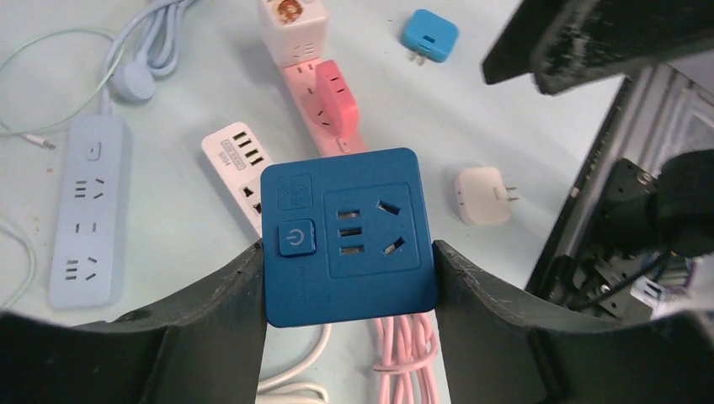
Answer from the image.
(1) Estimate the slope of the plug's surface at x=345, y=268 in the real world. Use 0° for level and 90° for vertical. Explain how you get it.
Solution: Normal (right, down, forward): [-0.07, -0.28, -0.96]
Up: [0.18, -0.30, -0.94]
Result: 15 degrees.
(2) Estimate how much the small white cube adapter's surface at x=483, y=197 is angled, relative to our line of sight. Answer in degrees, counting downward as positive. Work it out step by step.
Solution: Normal (right, down, forward): [0.18, -0.29, -0.94]
Result: -20
